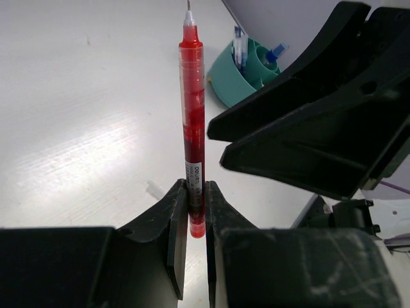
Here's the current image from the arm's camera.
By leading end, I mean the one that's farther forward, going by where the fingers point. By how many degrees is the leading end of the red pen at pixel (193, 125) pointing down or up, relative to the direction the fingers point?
75° up
